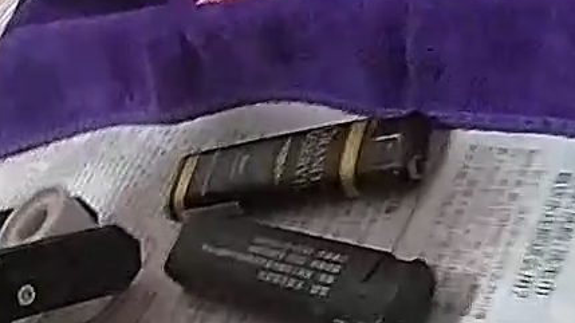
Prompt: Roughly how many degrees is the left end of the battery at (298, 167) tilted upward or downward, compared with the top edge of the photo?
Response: 9° down.

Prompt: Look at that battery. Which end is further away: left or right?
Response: Left.

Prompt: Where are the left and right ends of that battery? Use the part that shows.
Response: (164, 190) and (435, 148)

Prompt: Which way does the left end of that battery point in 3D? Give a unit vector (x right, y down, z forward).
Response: (-0.86, 0.12, 0.50)

